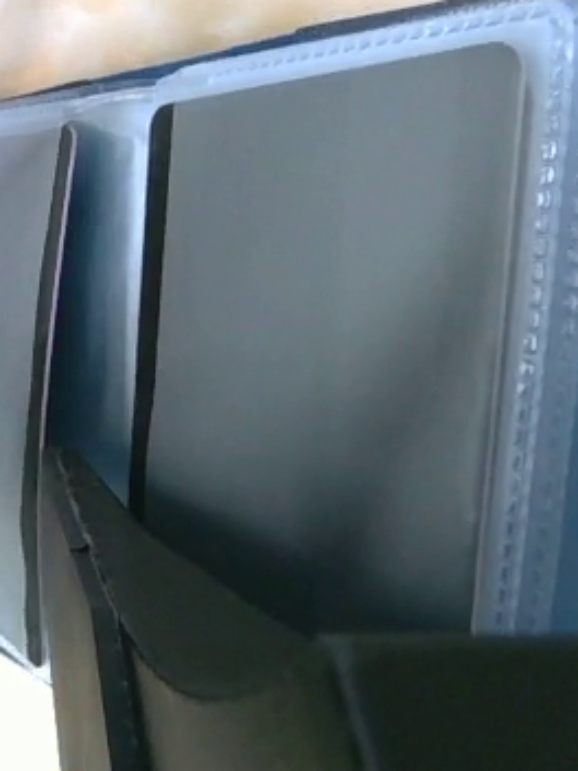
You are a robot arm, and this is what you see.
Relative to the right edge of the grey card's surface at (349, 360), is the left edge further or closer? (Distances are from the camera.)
Further
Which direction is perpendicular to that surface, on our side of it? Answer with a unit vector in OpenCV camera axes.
[-0.64, -0.02, -0.77]
